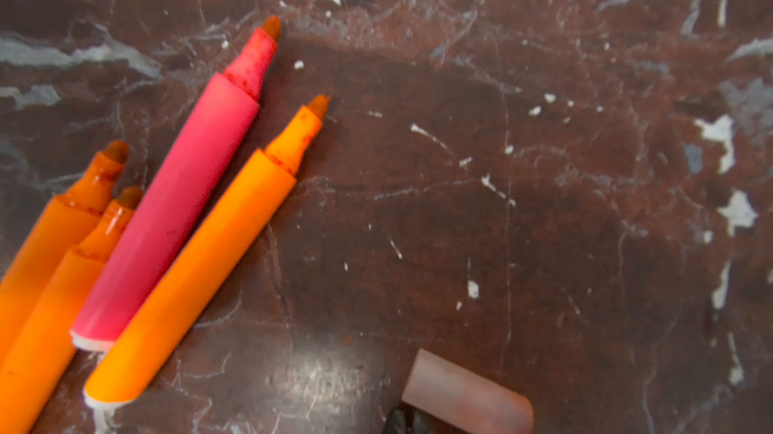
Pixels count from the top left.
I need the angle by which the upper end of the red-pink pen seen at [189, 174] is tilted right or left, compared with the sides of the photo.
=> 31° right
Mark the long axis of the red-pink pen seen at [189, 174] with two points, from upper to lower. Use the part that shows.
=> [280, 20] and [85, 350]
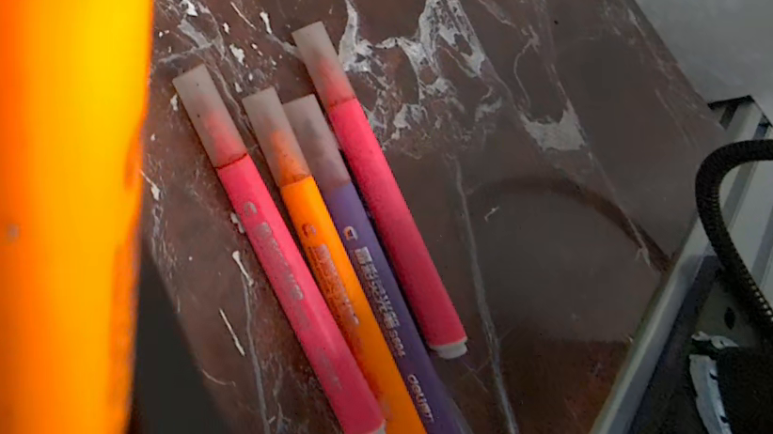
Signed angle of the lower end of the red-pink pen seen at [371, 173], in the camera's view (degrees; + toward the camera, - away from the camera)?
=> -6
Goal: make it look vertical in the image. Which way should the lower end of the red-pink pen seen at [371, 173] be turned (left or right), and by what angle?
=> turn it 24° left
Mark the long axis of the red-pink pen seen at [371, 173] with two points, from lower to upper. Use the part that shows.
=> [453, 358] and [306, 25]
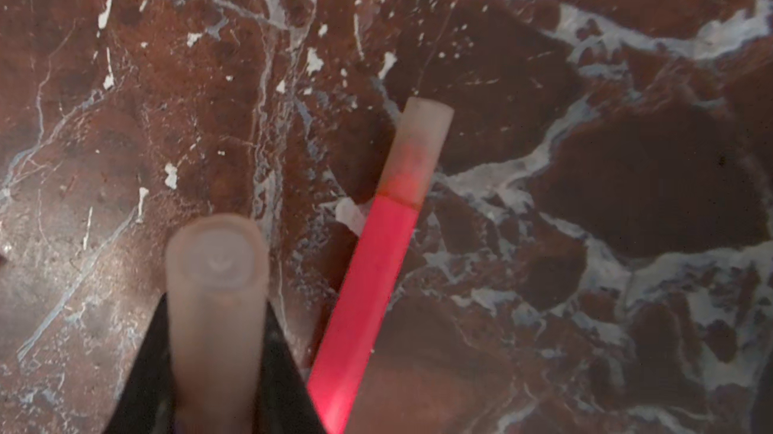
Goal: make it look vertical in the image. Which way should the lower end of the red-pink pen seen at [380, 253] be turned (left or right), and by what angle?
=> turn it 19° right
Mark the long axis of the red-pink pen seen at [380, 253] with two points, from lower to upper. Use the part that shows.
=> [319, 427] and [433, 101]
